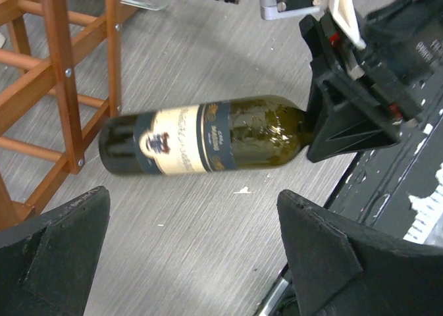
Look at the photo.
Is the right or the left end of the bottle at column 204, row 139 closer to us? Right.
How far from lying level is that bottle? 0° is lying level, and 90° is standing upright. 15°.
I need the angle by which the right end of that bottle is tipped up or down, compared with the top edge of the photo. 6° up.
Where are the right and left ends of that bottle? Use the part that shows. column 312, row 127 and column 99, row 150
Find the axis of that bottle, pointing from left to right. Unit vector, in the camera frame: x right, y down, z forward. x=0.97, y=-0.08, z=-0.22
